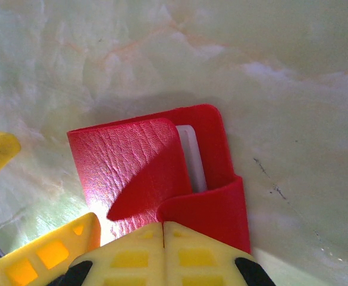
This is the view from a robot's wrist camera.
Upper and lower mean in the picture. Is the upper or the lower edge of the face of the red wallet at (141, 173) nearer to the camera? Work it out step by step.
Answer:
Normal (right, down, forward): x=-0.49, y=0.25, z=-0.83
Result: the upper edge
